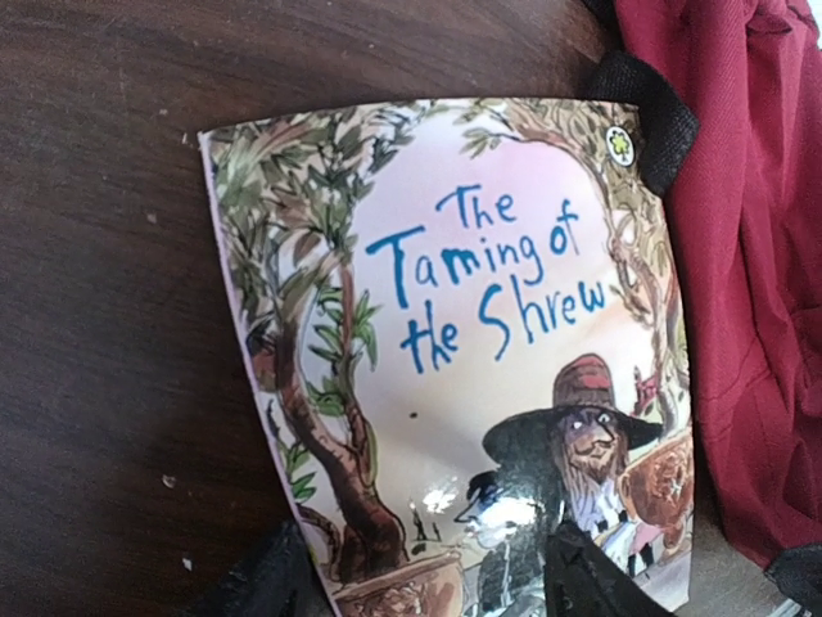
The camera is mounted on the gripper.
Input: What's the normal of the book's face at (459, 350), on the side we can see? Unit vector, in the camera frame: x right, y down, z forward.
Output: x=0.28, y=-0.01, z=-0.96
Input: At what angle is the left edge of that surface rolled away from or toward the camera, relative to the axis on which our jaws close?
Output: Toward by 18 degrees
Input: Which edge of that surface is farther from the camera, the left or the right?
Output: Right
